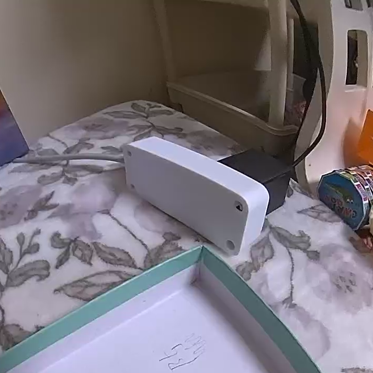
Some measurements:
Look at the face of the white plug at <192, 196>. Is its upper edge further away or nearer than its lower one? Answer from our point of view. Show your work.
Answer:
Normal (right, down, forward): [-0.65, 0.31, -0.69]
Result: nearer
